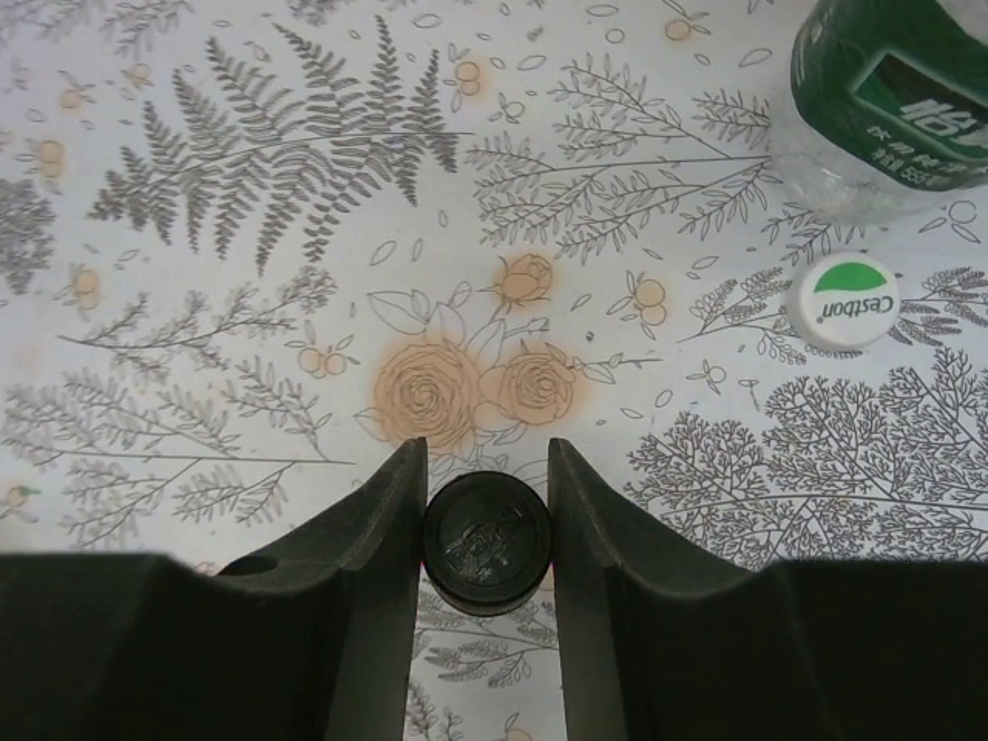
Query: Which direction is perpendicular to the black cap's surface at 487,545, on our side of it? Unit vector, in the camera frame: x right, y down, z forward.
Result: (-0.03, -0.46, -0.89)
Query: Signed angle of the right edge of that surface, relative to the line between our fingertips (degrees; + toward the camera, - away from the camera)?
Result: 1
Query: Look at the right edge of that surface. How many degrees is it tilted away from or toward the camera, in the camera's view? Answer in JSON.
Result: {"direction": "toward", "degrees": 2}
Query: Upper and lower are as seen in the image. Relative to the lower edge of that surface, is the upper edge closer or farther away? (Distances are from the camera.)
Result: farther away
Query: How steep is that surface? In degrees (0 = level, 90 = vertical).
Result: 25°
